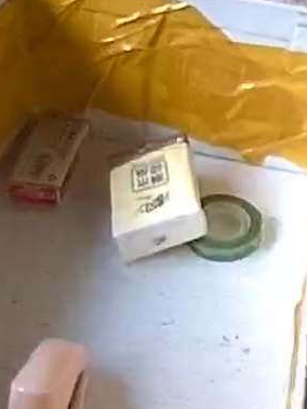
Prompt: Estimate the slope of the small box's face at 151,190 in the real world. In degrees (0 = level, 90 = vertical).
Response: 14 deg

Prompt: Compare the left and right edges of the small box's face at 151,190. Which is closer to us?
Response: the right edge

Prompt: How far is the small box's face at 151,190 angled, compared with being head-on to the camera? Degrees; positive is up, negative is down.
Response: 46

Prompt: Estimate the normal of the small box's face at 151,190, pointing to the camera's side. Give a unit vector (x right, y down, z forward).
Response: x=-0.27, y=-0.68, z=-0.68

